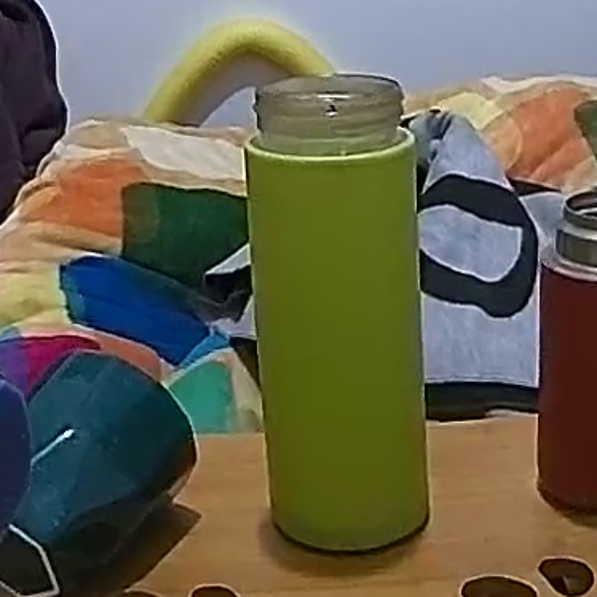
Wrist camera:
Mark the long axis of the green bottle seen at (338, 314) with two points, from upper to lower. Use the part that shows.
(323, 76) and (357, 550)

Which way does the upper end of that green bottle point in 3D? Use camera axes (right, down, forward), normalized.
[-0.07, -0.93, -0.36]

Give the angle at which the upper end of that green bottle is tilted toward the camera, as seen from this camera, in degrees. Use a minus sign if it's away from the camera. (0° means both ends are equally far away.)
23

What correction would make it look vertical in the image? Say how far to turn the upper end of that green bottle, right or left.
turn it right by 4 deg

